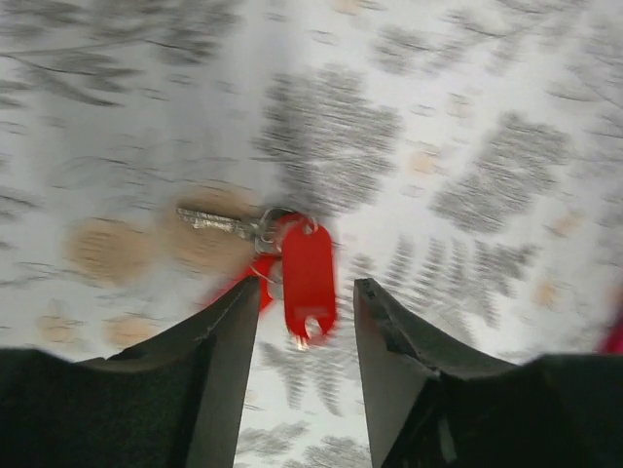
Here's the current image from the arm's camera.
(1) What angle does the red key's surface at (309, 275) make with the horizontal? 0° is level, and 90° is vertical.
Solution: 28 degrees
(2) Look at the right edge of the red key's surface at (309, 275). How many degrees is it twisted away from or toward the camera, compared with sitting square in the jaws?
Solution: away by 13 degrees
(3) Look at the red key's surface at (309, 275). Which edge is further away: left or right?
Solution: right
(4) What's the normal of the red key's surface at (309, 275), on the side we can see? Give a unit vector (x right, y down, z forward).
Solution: [0.23, -0.12, -0.97]
